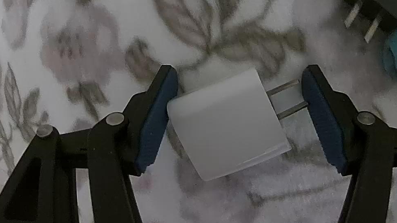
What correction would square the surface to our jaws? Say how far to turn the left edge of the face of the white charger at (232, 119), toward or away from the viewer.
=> Turn it away from the viewer by 5 degrees.
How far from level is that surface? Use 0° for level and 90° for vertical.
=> 17 degrees.
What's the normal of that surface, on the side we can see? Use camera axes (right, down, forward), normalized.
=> [-0.05, 0.00, -1.00]
